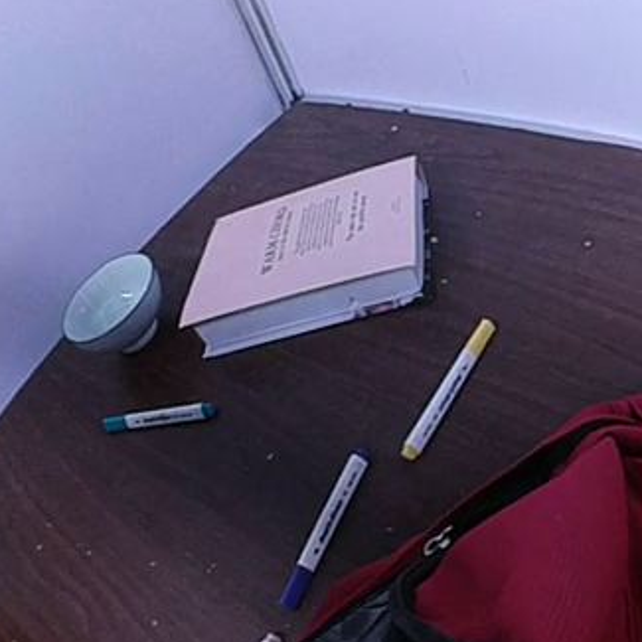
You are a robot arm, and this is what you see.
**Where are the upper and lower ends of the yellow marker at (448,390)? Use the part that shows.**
(491,321) and (405,459)

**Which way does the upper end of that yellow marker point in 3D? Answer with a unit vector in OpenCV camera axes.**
(0.57, -0.74, 0.37)

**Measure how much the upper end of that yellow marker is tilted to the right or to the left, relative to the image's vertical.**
32° to the right

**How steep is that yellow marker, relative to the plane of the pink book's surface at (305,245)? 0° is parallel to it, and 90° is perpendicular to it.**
0°

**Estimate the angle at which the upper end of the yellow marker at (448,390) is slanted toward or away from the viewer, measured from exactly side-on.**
24° away from the viewer

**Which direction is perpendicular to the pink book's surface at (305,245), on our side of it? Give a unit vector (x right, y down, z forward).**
(-0.41, -0.65, -0.64)

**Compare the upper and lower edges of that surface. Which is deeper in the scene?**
The upper edge

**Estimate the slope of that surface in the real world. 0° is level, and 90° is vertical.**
2°

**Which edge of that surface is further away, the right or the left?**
The left edge

